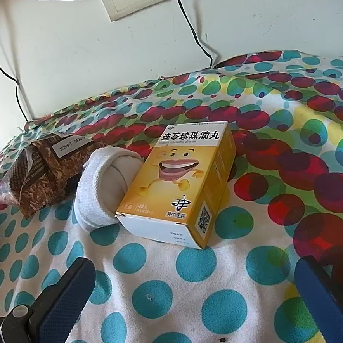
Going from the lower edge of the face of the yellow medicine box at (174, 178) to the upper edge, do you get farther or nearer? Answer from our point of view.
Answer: Farther
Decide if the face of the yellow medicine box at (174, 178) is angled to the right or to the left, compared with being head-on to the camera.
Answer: Left
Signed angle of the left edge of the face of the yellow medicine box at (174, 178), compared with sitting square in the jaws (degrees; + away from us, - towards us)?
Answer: 17
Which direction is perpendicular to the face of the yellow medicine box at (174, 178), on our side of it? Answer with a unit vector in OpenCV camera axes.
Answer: (-0.36, -0.67, -0.65)
